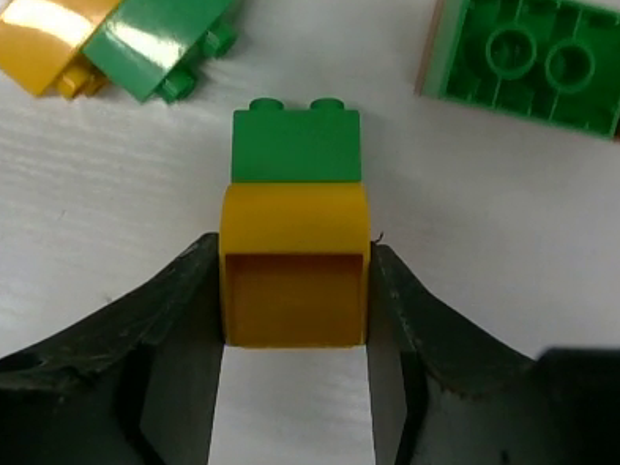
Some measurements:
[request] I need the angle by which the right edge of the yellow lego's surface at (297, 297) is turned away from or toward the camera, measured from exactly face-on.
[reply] 0°.
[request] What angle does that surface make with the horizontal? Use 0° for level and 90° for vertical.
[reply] 9°.
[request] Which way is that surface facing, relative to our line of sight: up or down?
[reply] Down.
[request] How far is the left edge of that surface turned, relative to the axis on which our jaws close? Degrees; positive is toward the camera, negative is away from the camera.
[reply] 2
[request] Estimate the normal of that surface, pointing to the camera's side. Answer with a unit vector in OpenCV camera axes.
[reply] x=0.01, y=0.08, z=-1.00
